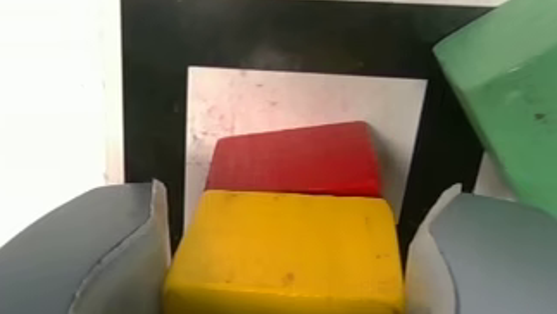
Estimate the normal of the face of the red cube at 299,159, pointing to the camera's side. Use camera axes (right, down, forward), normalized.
(-0.07, -0.93, -0.35)
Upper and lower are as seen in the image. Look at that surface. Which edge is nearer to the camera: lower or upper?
lower
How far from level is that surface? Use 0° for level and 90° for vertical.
89 degrees
